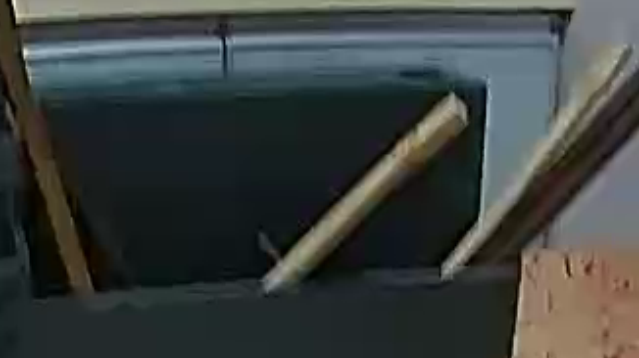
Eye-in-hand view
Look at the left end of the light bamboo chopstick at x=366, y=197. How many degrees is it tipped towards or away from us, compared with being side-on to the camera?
16 deg away
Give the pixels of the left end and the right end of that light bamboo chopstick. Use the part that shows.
x=267, y=292 and x=464, y=102
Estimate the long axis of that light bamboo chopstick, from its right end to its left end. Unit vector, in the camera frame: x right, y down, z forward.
[-0.68, 0.68, 0.28]
